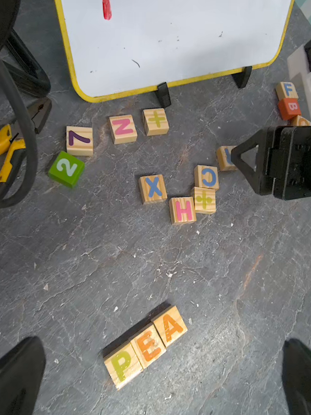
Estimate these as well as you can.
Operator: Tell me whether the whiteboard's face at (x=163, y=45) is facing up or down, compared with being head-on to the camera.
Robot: down
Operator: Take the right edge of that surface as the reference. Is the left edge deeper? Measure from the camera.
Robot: no
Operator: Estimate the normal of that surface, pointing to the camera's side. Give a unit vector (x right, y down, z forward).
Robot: (0.51, 0.56, -0.65)
